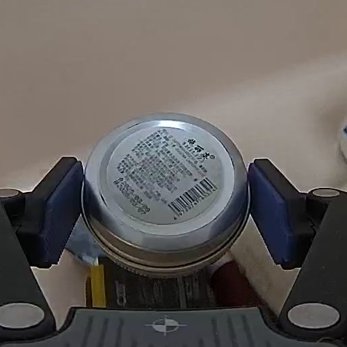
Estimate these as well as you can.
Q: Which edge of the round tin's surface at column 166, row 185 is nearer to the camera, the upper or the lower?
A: lower
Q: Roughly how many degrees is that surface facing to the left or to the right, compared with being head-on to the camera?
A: left by 1°
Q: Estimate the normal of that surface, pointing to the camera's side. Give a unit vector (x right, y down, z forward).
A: (0.00, -0.37, -0.93)
